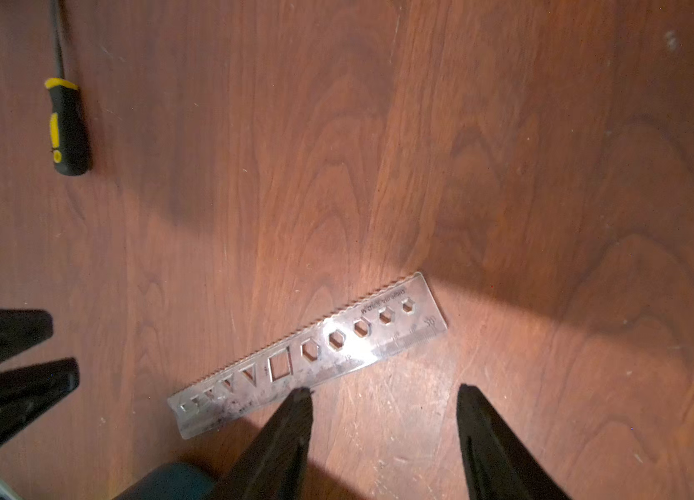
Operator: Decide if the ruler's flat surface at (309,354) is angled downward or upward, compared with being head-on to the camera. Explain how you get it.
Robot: Normal (right, down, forward): x=-0.43, y=0.14, z=-0.89
Result: downward
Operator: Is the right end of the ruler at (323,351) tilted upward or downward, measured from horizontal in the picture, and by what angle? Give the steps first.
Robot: Ends: right (436,300); left (171,420)
Result: 24 degrees upward
